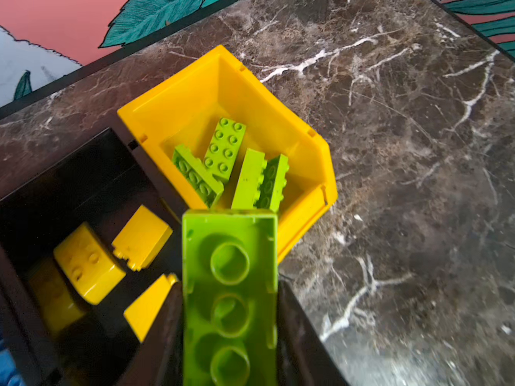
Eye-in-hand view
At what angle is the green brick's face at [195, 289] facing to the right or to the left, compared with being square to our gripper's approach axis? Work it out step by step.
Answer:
Normal (right, down, forward): x=0.09, y=0.02, z=-1.00
Fingers: x=-0.10, y=-0.59, z=0.80
Result: Left by 2°
